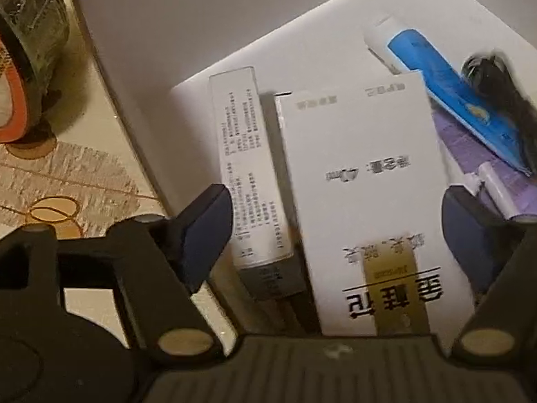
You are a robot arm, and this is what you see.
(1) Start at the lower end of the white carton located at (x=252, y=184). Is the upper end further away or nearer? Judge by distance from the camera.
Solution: Further away
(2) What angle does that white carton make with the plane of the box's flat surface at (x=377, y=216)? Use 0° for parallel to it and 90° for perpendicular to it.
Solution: 33°
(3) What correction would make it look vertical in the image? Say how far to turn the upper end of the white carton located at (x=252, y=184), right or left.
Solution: Turn it 11° right
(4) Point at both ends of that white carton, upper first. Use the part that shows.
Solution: (x=232, y=70) and (x=275, y=298)
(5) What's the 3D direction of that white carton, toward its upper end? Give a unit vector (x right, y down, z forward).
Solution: (-0.16, -0.80, 0.58)
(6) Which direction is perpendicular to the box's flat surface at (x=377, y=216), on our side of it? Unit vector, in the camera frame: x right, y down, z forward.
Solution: (-0.09, -0.02, -1.00)
